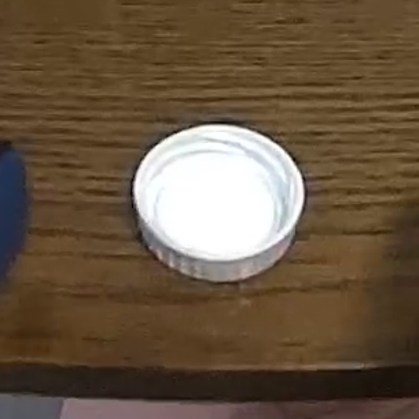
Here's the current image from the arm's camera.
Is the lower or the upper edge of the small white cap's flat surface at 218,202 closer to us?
The lower edge.
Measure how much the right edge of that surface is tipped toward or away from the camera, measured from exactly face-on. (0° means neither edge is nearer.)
2 degrees toward the camera.
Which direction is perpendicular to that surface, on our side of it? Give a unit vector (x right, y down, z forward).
x=-0.03, y=-0.51, z=-0.86
